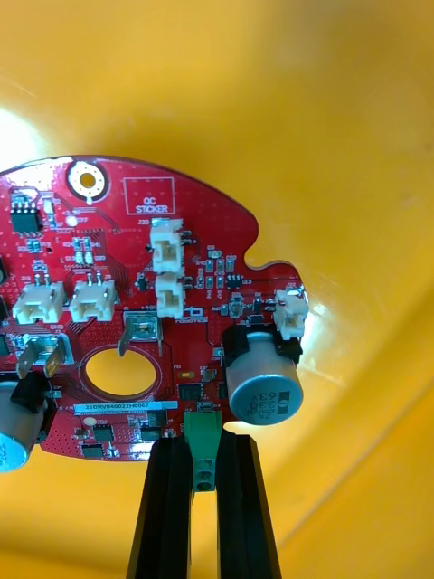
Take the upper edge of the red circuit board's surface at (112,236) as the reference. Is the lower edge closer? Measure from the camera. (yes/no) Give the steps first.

Normal (right, down, forward): [0.09, 0.48, -0.87]
Result: No.

